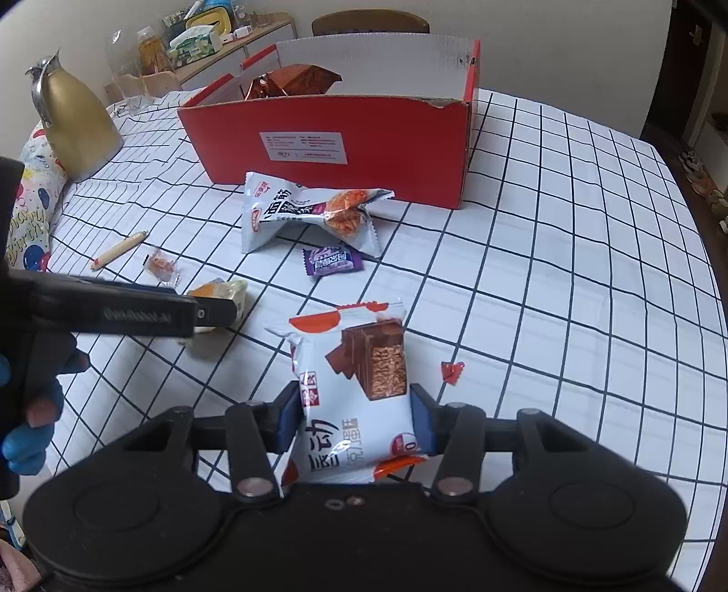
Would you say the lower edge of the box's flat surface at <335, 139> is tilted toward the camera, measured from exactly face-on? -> Nope.
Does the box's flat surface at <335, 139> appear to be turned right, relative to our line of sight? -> Nope.
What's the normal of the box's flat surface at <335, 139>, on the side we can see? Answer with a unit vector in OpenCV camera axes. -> (-0.31, 0.85, -0.43)
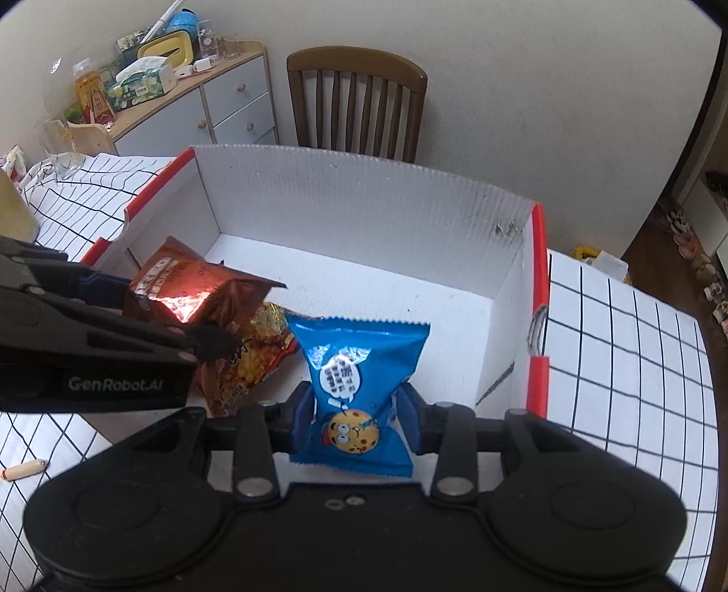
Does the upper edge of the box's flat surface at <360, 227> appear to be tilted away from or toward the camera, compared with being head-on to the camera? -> Toward the camera.
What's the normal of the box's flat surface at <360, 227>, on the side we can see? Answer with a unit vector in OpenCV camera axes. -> (-0.30, 0.74, -0.60)
